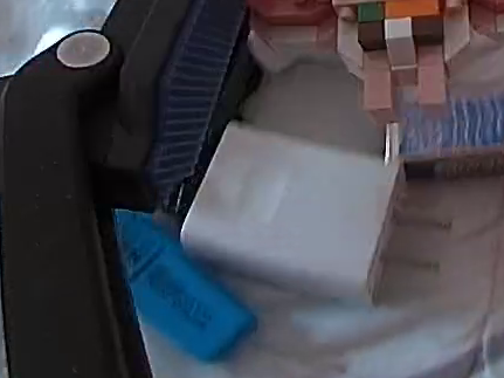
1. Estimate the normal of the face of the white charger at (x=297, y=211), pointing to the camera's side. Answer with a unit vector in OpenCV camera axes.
x=-0.23, y=-0.35, z=-0.91
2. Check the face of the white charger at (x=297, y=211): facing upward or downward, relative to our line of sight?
Up.
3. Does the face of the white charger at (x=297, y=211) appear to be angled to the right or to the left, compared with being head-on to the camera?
Left.
